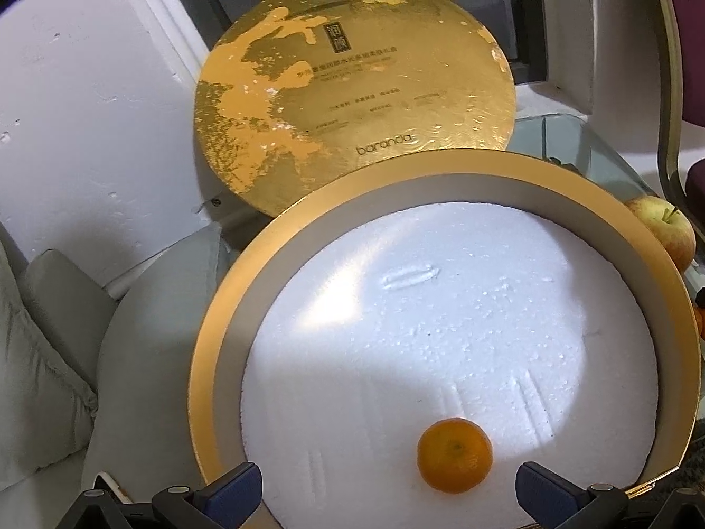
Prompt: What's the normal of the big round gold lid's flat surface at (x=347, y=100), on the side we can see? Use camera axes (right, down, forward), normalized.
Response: x=0.00, y=-0.06, z=-1.00

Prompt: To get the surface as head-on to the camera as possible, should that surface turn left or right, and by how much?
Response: turn it 1° right

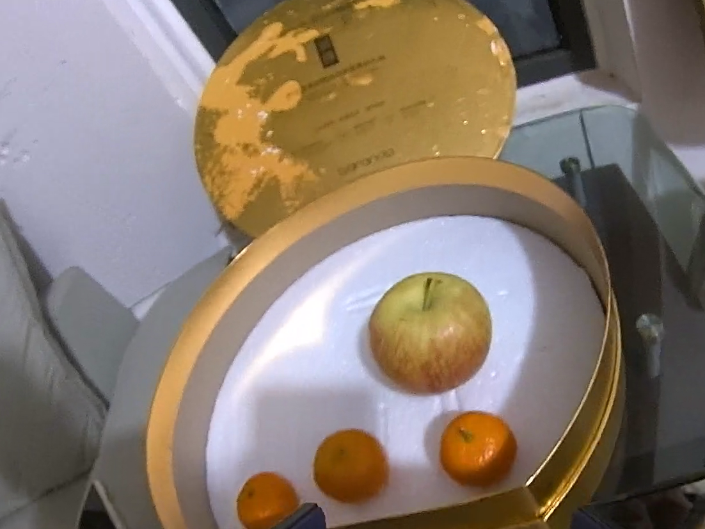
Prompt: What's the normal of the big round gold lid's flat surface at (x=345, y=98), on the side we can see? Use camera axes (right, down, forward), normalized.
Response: x=-0.26, y=-0.11, z=-0.96

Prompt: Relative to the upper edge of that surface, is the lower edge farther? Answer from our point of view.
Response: no

